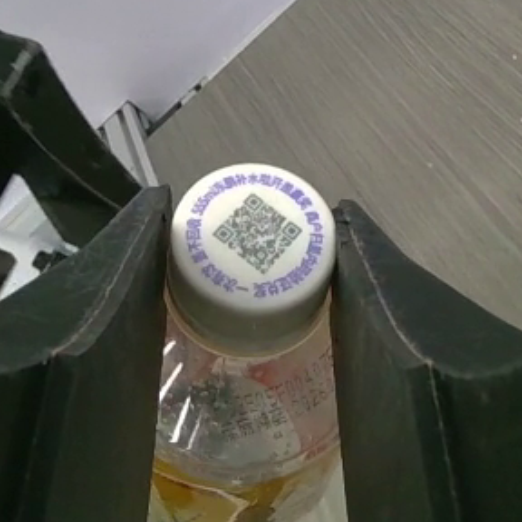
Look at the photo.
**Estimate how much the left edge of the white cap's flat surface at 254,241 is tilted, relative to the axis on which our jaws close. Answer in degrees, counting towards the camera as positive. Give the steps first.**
Normal (right, down, forward): [0.04, -0.45, -0.89]
Line between the fingertips: [1.00, 0.01, 0.00]
Result: 2

